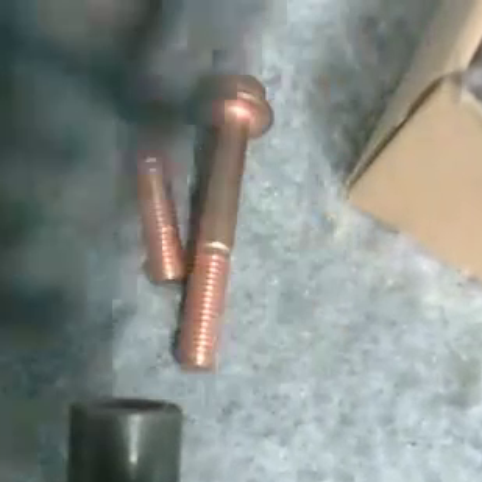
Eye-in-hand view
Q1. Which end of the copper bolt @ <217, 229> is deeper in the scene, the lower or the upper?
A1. Upper

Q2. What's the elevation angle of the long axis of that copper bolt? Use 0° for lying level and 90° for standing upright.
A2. 5°

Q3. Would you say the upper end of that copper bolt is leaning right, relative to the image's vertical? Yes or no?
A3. Yes

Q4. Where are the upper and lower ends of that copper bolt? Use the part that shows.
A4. <242, 75> and <193, 369>

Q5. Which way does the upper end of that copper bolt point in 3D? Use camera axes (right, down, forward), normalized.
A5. (0.13, -0.90, 0.40)

